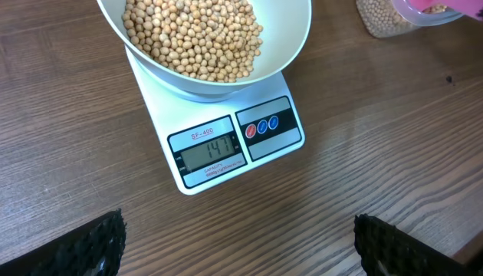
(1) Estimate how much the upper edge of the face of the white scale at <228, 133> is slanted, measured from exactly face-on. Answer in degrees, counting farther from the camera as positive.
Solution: 5
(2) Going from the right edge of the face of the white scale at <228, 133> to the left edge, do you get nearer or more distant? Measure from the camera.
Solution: Nearer.
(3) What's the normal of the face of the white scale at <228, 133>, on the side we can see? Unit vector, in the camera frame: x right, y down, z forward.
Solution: (0.33, -0.06, -0.94)
